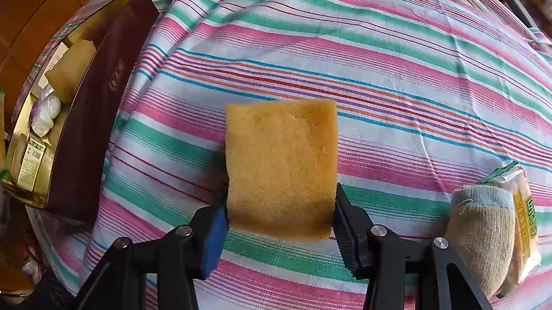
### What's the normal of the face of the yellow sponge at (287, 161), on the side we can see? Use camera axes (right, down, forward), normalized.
x=0.01, y=-0.12, z=-0.99

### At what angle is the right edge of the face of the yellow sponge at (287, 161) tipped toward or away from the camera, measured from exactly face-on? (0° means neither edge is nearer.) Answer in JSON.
{"direction": "away", "degrees": 4}

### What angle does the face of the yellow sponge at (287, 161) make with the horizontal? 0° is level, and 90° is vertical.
13 degrees

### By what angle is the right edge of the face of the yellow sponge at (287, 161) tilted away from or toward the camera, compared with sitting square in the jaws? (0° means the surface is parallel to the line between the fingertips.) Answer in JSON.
{"direction": "away", "degrees": 1}

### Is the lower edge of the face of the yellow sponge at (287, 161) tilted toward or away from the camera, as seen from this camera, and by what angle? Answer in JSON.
{"direction": "toward", "degrees": 5}

